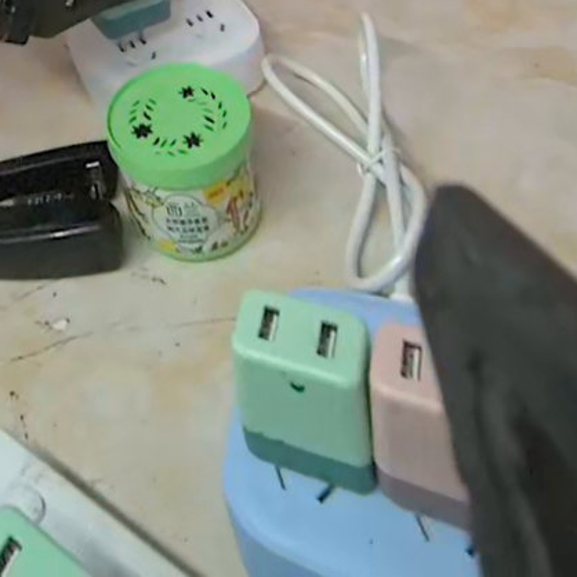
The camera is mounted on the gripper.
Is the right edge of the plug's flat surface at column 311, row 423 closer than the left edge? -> yes
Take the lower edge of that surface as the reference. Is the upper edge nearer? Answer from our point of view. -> yes
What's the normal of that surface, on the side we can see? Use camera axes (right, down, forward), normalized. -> (-0.24, 0.70, -0.68)
